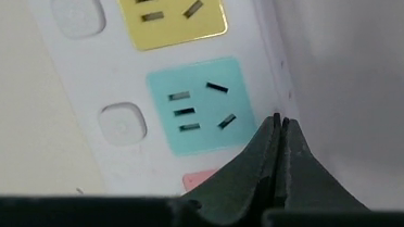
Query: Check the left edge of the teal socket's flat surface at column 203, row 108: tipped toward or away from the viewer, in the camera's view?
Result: away from the viewer
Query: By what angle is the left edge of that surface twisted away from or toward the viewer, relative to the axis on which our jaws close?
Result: 0 degrees
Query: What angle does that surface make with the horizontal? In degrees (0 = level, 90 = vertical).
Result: 2 degrees
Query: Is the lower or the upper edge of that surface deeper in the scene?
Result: the lower edge
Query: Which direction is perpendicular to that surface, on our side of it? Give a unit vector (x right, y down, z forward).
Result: (-0.21, 0.42, -0.88)
